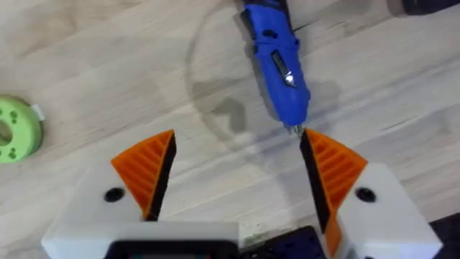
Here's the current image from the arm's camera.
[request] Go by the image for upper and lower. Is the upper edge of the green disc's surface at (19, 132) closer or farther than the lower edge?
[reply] Closer
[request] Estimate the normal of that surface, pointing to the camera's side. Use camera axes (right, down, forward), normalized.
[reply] (-0.02, 0.26, -0.97)
